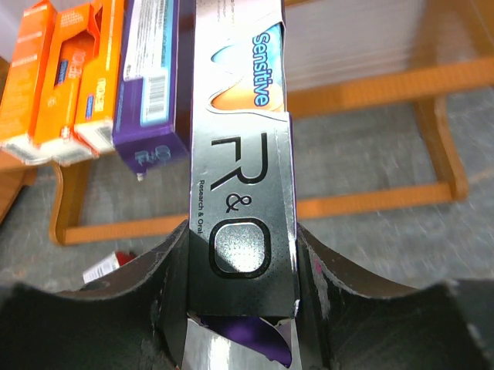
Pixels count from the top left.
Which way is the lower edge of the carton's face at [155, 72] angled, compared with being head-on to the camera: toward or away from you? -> toward me
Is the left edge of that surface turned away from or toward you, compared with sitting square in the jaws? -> away from me
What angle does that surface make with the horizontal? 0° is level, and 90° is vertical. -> 1°
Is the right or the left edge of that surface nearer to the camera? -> the right edge
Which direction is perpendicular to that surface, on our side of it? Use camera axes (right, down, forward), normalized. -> [-0.20, -0.36, -0.91]
